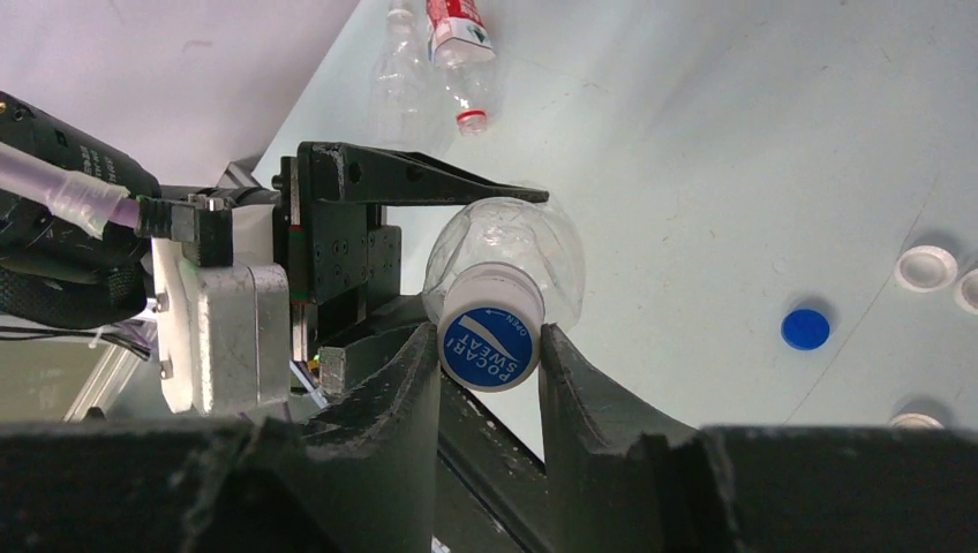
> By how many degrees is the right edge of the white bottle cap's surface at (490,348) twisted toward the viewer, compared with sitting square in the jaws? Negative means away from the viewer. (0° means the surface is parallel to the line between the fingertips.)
0
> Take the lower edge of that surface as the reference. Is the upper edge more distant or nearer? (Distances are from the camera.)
nearer
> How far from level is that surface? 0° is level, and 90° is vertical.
39°
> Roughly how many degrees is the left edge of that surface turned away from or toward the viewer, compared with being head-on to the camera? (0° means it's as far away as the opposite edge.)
away from the viewer by 1°
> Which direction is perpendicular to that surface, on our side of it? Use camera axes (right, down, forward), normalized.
(-0.01, 0.31, -0.95)
